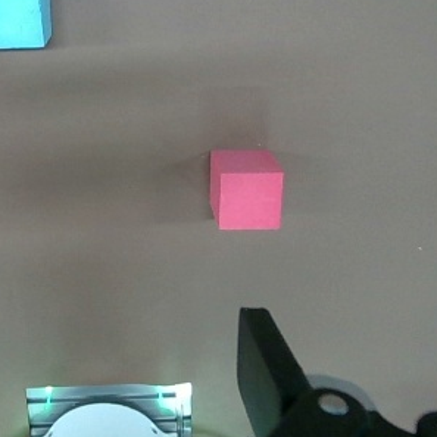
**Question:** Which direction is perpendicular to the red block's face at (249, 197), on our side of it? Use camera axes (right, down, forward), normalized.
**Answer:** x=0.14, y=0.46, z=-0.88

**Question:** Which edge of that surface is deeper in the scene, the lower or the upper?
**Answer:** Lower.

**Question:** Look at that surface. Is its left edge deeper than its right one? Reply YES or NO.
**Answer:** NO

